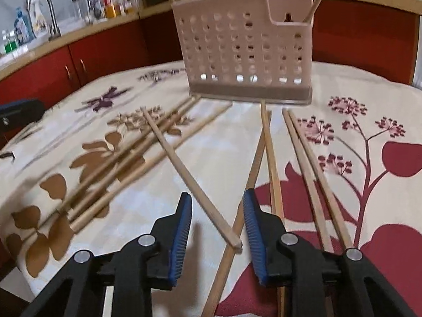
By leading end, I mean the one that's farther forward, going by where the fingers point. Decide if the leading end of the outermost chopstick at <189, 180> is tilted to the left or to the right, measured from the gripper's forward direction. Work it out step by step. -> Ends: upper <141, 107>; lower <240, 249>
Axis, lower to upper (right, down, forward): [-0.47, -0.50, 0.73]
Fingers: [0.02, -0.32, 0.95]
Result: to the left
